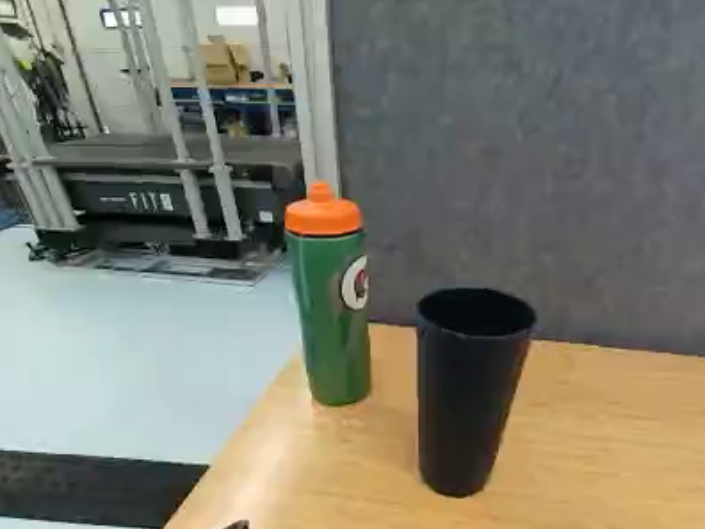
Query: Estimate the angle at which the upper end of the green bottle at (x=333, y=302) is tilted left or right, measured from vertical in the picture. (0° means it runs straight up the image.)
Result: 6° left.
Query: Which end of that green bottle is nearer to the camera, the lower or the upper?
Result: Upper.
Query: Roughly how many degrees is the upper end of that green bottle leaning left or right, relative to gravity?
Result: 1° right.
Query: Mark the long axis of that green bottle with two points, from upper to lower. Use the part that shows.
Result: (x=321, y=182) and (x=343, y=404)
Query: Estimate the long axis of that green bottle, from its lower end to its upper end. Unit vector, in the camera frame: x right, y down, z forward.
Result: x=-0.04, y=-0.95, z=-0.30
